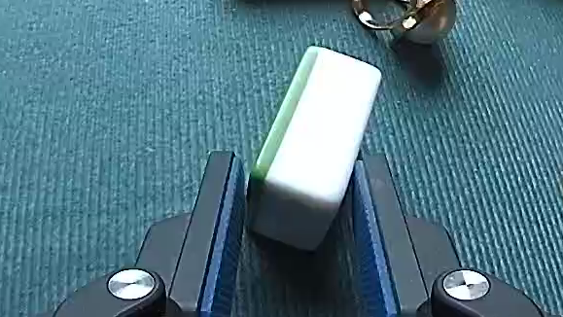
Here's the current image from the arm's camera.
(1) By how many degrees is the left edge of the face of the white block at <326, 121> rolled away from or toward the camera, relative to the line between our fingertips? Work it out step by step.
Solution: Normal (right, down, forward): (0.14, -0.45, -0.88)
Line between the fingertips: (1.00, 0.00, 0.00)
Result: Toward by 8 degrees
